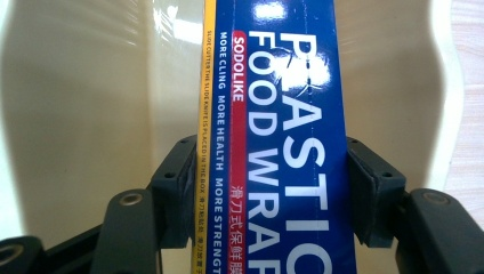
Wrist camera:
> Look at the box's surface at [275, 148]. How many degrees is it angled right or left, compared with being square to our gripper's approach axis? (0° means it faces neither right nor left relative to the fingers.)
3 deg right.
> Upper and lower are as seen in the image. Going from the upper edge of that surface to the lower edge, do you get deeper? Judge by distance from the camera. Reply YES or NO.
NO
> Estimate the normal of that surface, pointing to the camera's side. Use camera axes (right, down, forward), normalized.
(0.05, -0.20, -0.98)
